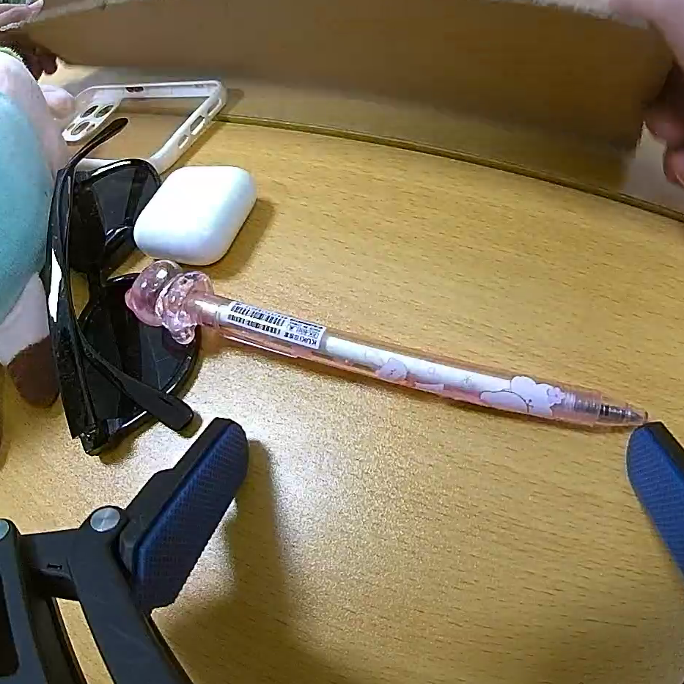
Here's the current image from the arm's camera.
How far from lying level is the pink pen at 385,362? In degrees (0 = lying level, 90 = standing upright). 4°
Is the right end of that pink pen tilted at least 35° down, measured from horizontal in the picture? No
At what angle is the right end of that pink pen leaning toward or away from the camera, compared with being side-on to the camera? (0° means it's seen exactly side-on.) 14° toward
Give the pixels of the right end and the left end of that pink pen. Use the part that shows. 646,420 and 129,285
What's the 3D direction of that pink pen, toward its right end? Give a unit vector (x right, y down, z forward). (0.93, 0.25, -0.26)
